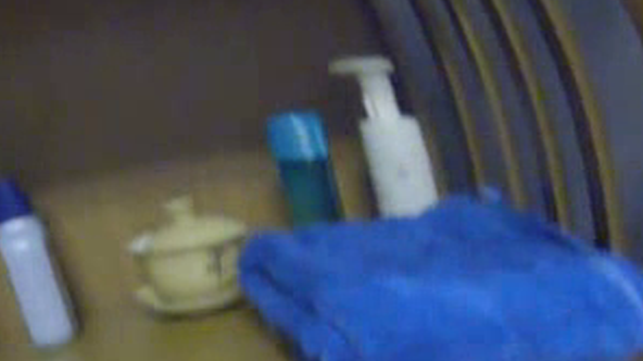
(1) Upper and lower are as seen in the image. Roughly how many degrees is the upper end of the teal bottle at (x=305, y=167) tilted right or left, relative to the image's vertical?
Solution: 13° left
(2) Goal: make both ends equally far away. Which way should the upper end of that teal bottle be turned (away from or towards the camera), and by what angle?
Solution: Turn it 5° away from the camera
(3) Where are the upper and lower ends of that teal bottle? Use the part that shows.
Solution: (x=290, y=111) and (x=317, y=224)
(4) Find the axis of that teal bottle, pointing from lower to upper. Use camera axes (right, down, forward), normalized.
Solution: [-0.14, -0.98, -0.11]
